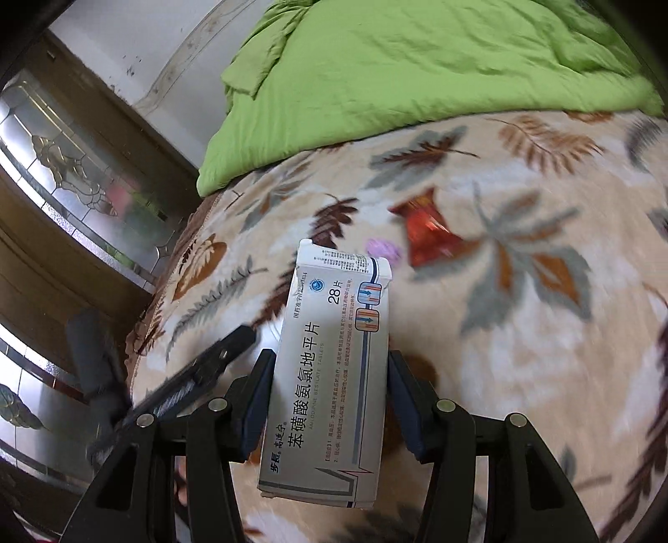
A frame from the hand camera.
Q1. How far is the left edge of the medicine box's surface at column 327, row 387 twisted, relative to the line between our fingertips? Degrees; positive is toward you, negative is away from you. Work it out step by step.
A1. Normal (right, down, forward): (0.09, -0.54, -0.83)
Line between the fingertips: (1.00, 0.00, 0.02)
Result: 4

